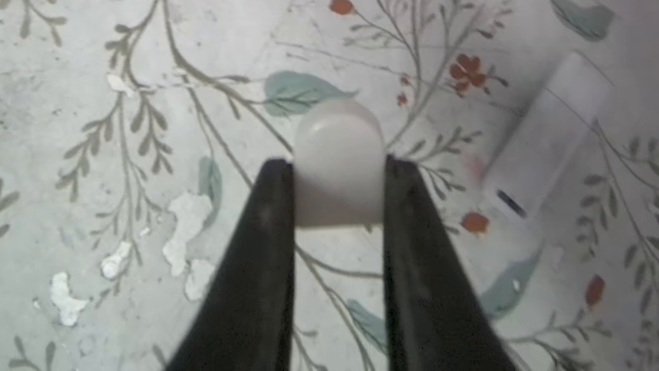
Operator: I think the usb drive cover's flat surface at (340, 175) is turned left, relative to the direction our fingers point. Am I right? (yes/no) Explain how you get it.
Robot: Normal (right, down, forward): (0.11, 0.44, -0.89)
Fingers: (0.02, -0.81, 0.59)
Result: no
